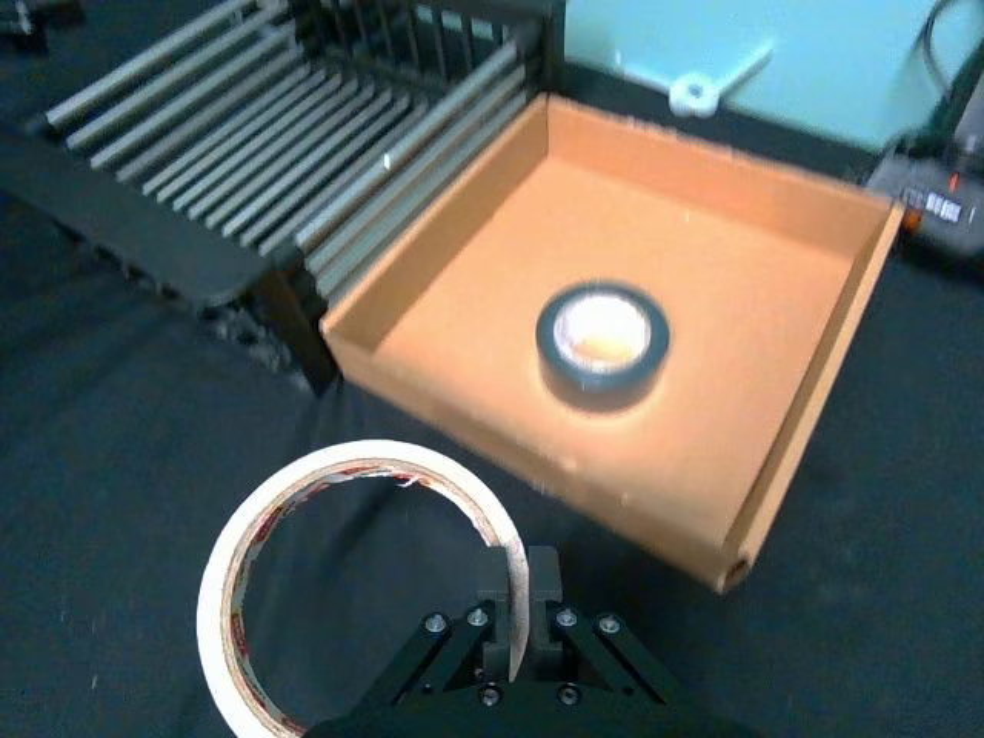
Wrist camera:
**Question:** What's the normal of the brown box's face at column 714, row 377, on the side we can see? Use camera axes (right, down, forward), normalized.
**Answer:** [-0.09, -0.56, -0.83]

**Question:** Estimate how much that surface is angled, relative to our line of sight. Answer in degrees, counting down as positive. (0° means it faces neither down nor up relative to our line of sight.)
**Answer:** -34

